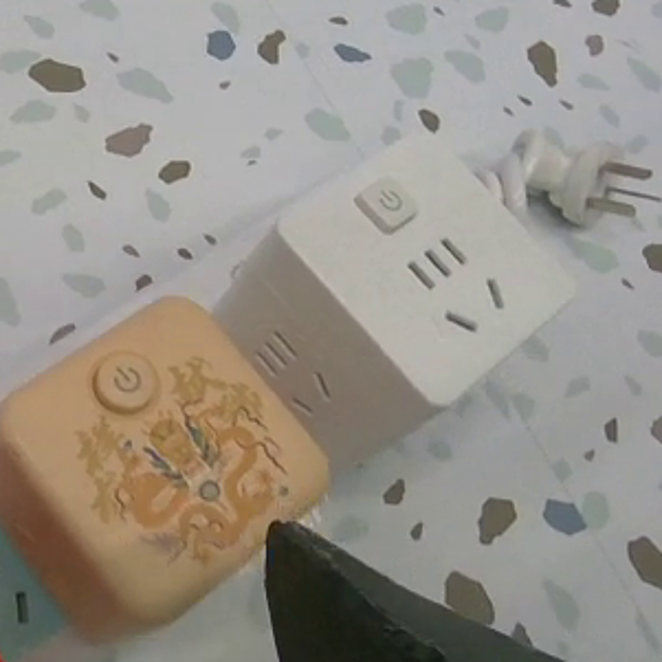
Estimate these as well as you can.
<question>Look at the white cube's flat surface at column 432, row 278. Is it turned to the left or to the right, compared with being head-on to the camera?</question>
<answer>Right.</answer>
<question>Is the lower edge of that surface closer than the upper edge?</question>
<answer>Yes.</answer>
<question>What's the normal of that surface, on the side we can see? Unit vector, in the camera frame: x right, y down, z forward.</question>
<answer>x=0.42, y=-0.42, z=-0.80</answer>
